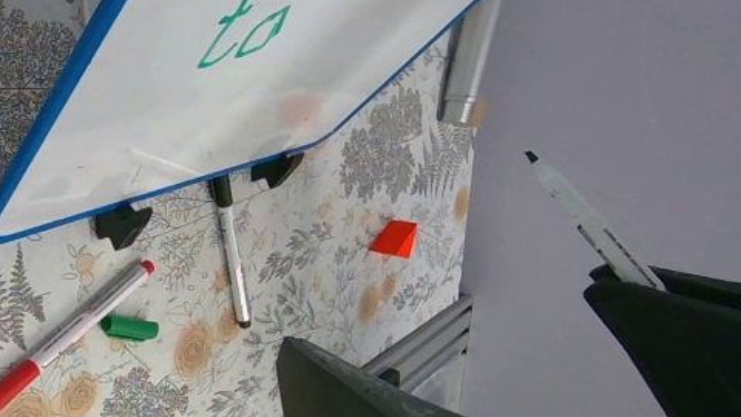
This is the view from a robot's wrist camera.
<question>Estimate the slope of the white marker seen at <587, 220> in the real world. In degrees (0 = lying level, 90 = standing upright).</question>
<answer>38°</answer>
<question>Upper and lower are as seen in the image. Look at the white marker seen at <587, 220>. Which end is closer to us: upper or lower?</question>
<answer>upper</answer>
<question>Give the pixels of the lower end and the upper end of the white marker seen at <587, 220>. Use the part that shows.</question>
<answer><652, 296> and <528, 151></answer>
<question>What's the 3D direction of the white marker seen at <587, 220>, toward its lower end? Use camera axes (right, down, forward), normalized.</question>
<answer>[0.61, 0.79, 0.08]</answer>
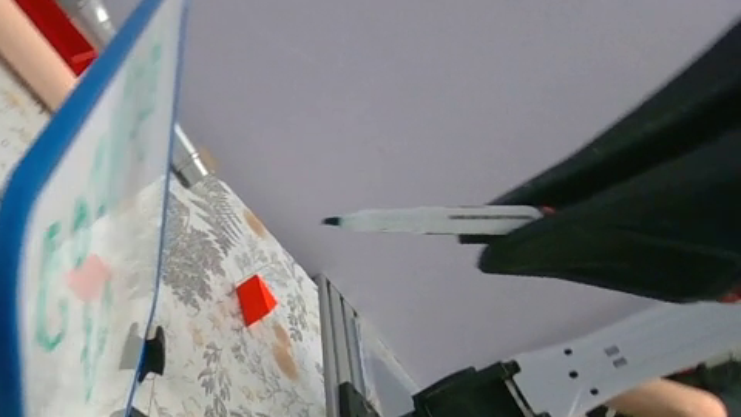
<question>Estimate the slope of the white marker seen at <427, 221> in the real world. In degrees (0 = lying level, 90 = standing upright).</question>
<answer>41°</answer>
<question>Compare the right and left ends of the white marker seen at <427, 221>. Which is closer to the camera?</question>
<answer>left</answer>
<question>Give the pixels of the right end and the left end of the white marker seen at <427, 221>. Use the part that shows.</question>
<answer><544, 220> and <323, 222></answer>
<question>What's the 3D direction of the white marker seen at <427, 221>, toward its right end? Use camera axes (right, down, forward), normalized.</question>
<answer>[0.91, 0.03, 0.41]</answer>
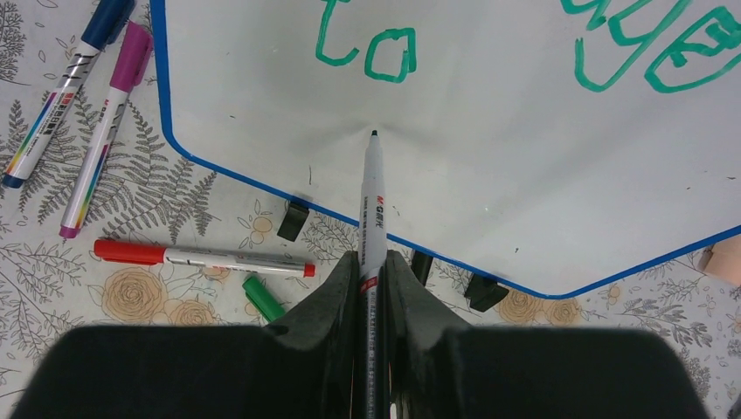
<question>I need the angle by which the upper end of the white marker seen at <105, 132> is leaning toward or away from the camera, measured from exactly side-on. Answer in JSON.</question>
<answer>{"direction": "toward", "degrees": 4}</answer>
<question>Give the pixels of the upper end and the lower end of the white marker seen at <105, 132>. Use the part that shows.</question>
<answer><145, 29> and <65, 237></answer>
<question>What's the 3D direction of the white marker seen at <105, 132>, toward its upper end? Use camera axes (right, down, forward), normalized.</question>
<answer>[0.37, -0.93, -0.01]</answer>
